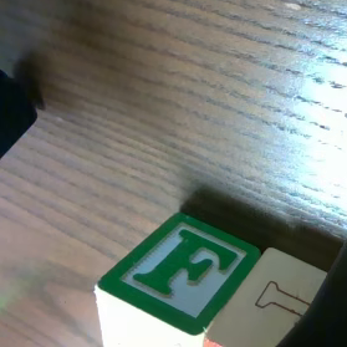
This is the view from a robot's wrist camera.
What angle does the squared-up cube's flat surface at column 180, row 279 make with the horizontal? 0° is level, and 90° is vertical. 87 deg
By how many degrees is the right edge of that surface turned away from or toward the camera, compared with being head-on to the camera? 6 deg toward the camera
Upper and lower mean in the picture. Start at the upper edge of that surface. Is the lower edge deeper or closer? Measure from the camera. closer
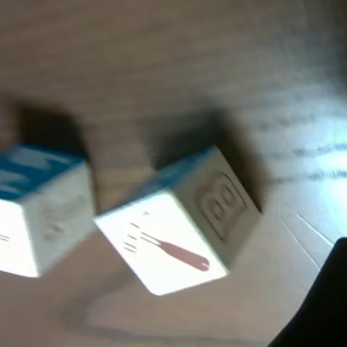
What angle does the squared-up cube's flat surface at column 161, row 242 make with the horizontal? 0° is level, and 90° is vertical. 1 deg
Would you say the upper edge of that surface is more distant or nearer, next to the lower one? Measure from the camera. nearer
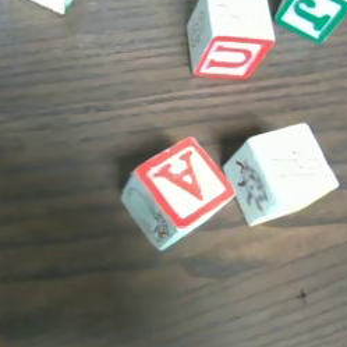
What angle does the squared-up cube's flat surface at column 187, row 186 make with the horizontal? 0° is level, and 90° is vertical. 1 deg
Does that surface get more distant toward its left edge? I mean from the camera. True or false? false
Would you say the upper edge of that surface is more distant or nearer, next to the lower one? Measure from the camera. more distant
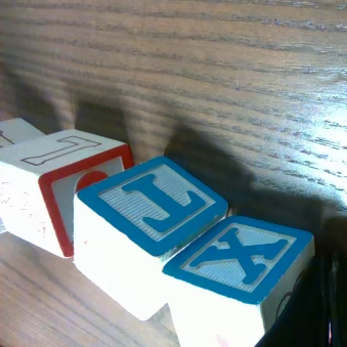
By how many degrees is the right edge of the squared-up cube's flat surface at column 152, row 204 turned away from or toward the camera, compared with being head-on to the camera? 2 deg away from the camera
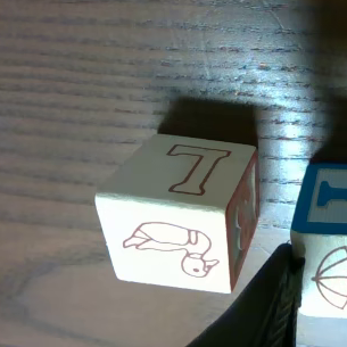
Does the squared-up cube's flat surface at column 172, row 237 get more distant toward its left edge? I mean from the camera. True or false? true
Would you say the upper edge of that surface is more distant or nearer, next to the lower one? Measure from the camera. nearer
